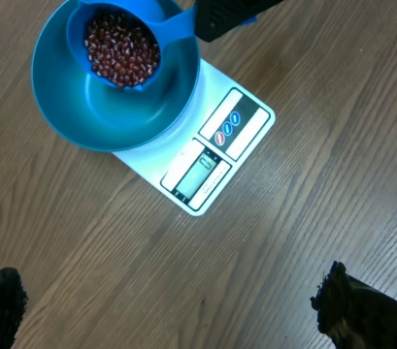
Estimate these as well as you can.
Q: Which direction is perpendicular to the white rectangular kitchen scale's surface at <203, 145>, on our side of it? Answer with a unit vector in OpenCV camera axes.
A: [-0.03, -0.01, -1.00]
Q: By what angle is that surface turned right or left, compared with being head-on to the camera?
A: left by 1°
